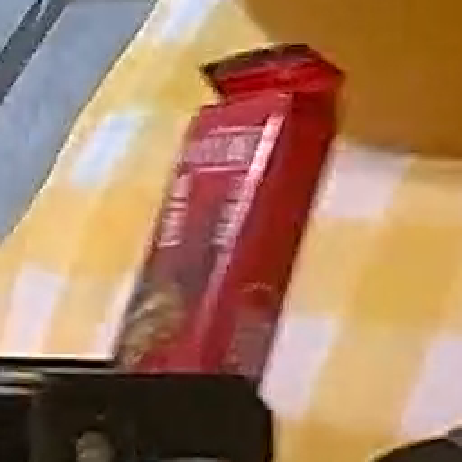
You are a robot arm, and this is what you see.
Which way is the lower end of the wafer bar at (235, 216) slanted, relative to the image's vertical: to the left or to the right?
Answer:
left
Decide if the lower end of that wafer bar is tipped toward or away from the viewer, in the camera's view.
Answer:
toward
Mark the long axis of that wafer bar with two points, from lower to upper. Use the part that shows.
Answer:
(186, 392) and (292, 41)
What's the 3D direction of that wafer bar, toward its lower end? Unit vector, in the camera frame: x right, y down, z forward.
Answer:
[-0.29, 0.89, -0.34]
